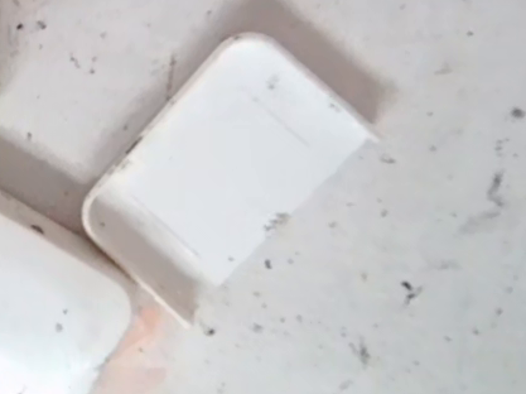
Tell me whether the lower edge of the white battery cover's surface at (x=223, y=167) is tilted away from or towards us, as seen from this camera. Away
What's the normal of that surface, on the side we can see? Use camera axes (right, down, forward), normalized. (0.14, 0.26, -0.96)
